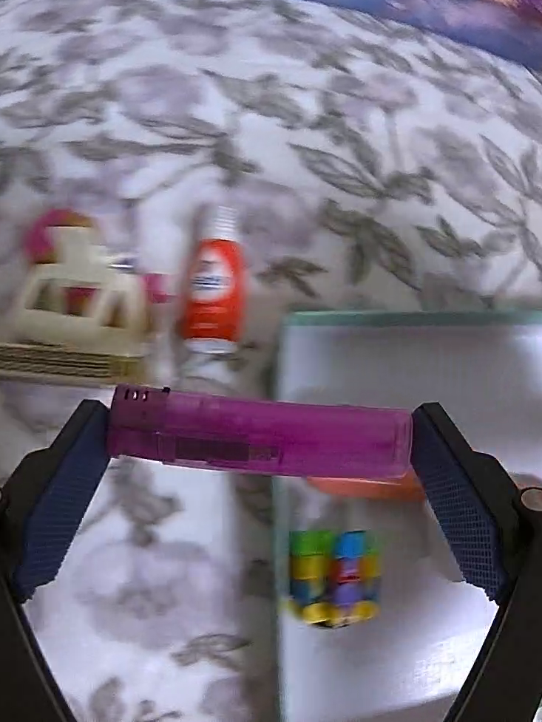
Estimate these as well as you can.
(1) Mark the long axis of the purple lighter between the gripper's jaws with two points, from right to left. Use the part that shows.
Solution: x=410, y=449 and x=109, y=416
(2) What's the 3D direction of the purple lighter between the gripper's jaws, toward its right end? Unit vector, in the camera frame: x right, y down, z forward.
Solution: [0.99, 0.13, 0.12]
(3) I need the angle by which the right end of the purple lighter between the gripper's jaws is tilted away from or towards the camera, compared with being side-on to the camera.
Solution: 7 deg away
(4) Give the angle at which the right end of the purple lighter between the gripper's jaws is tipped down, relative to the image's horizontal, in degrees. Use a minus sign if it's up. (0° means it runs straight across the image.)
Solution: 6
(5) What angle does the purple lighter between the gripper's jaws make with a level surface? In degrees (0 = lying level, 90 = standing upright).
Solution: 1 deg
